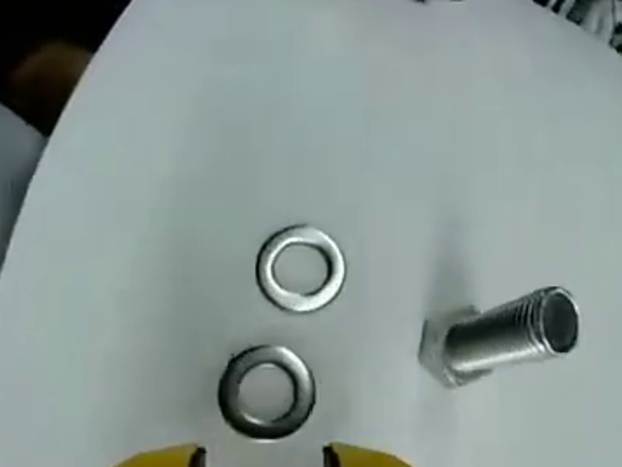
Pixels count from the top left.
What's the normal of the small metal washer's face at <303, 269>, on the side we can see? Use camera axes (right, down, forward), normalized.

(0.09, -0.39, -0.92)

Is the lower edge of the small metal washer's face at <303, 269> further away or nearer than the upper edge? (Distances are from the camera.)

Nearer

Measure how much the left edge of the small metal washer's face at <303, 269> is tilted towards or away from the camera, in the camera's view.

4° towards the camera

